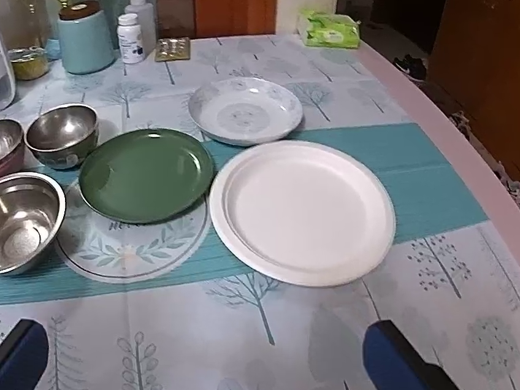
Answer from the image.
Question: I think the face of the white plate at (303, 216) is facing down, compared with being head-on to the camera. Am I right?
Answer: no

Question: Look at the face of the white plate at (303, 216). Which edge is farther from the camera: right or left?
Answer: right

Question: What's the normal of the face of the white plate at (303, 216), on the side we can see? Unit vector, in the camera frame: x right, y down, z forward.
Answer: x=0.08, y=-0.68, z=-0.73

